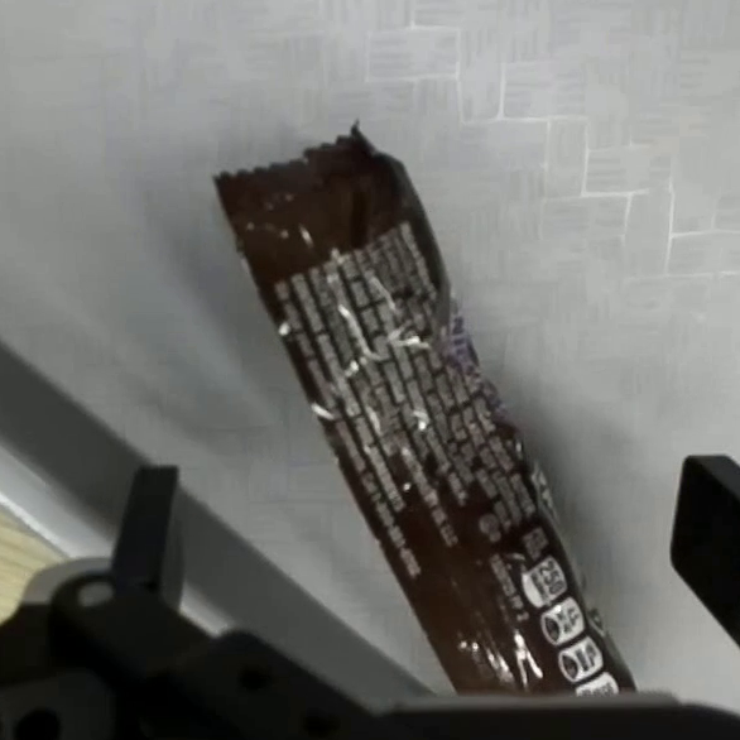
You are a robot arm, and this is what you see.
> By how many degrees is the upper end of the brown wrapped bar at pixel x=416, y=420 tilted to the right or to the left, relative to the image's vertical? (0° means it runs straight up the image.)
To the left by 23 deg
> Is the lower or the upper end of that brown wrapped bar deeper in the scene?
The lower end
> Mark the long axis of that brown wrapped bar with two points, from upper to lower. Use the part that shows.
x=294, y=137 and x=547, y=722
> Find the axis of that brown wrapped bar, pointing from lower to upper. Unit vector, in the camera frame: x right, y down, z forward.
[-0.38, -0.87, -0.31]
